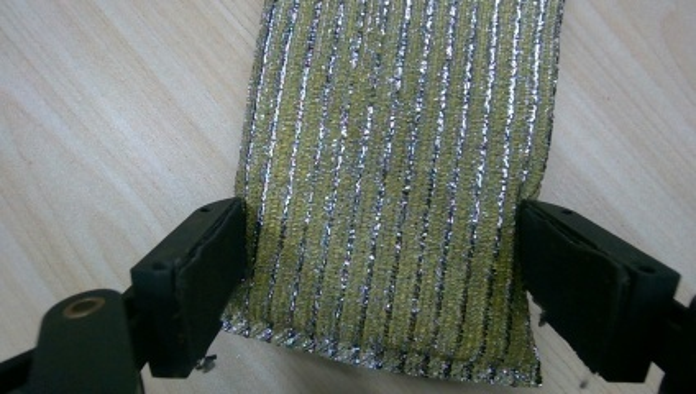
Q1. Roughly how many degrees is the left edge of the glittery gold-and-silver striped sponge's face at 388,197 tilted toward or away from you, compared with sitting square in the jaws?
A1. Away from me by 3 degrees.

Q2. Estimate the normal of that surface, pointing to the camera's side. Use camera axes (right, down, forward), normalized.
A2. [-0.05, -0.09, -0.99]

